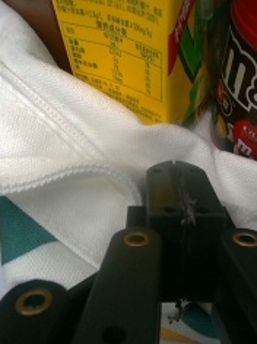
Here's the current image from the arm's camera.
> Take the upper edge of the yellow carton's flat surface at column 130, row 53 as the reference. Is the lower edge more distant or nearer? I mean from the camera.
More distant
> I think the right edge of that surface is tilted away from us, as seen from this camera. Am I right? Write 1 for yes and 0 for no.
0
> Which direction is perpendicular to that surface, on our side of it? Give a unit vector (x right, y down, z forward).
x=-0.51, y=0.71, z=-0.49
